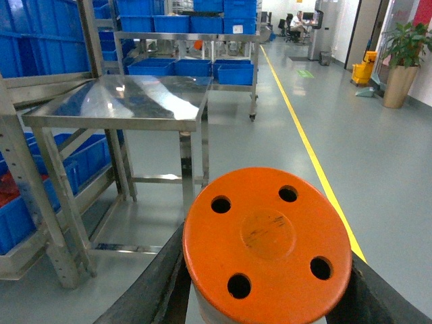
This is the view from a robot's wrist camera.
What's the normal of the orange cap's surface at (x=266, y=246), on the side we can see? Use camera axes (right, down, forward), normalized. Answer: [-0.04, -0.45, -0.89]
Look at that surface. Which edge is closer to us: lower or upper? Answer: Lower.
